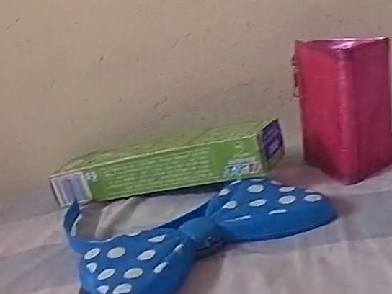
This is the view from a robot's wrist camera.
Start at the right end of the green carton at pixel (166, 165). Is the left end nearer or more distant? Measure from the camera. More distant
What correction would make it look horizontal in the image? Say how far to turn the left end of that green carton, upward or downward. Turn it up by 11 degrees
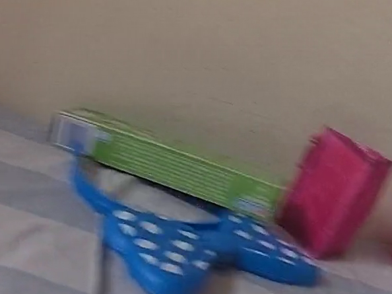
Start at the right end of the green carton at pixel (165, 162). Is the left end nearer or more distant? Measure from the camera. More distant
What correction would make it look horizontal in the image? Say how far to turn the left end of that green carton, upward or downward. Turn it down by 20 degrees
